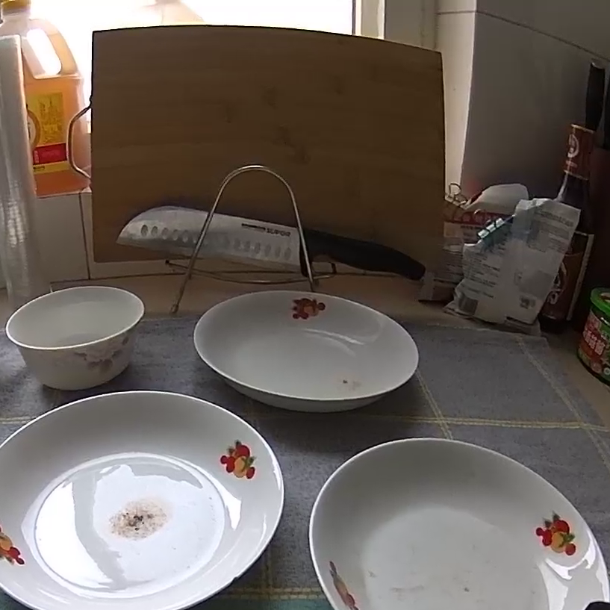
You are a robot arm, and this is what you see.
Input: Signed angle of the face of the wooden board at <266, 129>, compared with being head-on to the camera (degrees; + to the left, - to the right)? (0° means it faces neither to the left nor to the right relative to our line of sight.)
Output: -8
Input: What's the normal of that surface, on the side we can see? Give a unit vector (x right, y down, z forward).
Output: (0.19, 0.11, -0.97)
